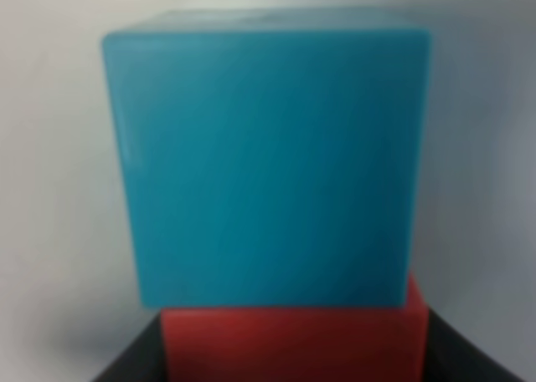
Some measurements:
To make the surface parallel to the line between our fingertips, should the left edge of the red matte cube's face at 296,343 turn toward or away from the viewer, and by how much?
turn it 3° toward the viewer
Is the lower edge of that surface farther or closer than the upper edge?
farther
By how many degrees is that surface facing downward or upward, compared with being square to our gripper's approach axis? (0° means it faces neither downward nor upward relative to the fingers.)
1° down
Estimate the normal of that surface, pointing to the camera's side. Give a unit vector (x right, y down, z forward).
(-0.02, 0.42, -0.91)
